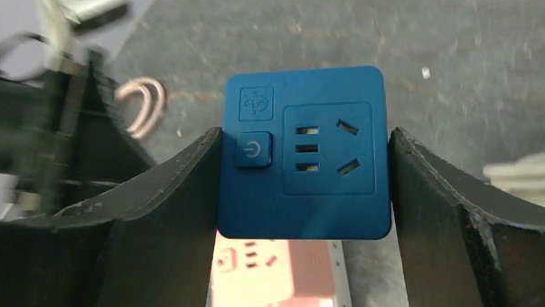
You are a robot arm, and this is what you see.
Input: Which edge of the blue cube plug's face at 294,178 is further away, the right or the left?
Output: Left.
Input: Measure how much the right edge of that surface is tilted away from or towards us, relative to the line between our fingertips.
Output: Towards by 8°.
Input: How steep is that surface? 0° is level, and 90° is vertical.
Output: 24°.
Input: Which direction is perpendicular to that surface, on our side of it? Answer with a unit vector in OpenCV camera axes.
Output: [-0.23, -0.11, -0.97]
